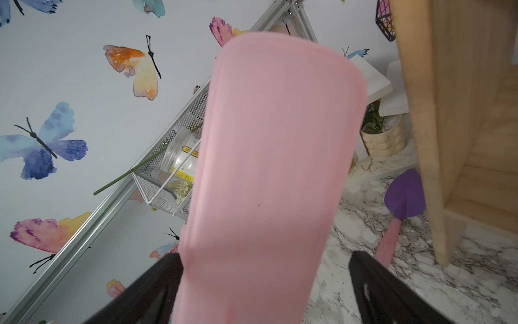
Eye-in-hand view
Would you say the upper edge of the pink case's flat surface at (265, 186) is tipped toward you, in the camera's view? Yes
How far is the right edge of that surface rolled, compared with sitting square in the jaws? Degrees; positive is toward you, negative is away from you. -4
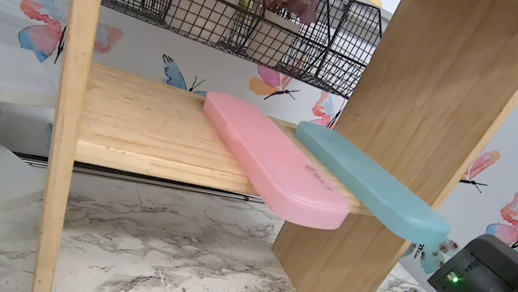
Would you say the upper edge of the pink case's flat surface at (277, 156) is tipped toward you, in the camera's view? No
